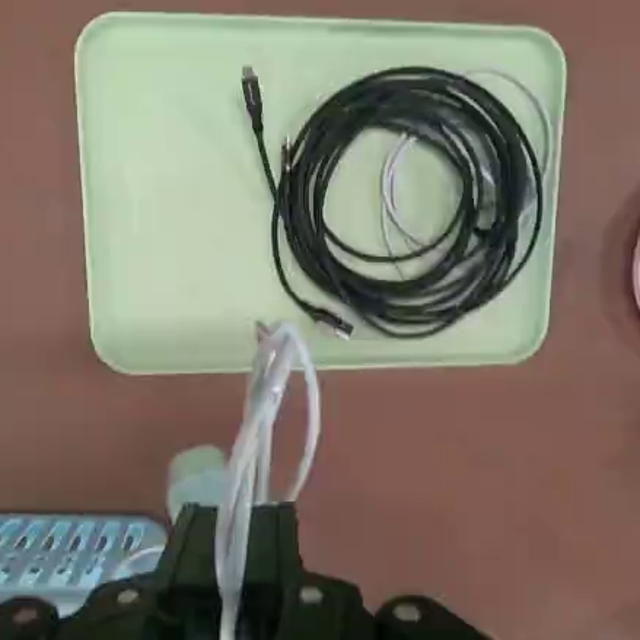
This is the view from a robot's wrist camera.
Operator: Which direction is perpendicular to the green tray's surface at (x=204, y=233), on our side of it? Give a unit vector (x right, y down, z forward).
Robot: (0.19, 0.10, -0.98)
